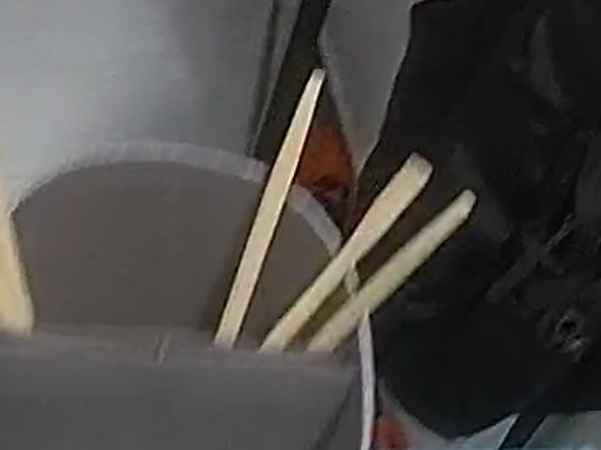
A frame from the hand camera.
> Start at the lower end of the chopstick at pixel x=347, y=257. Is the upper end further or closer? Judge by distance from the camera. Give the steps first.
Ends: upper x=427, y=162; lower x=267, y=352
Axis, lower to upper (right, down, forward): [0.59, -0.74, -0.33]
Result: closer
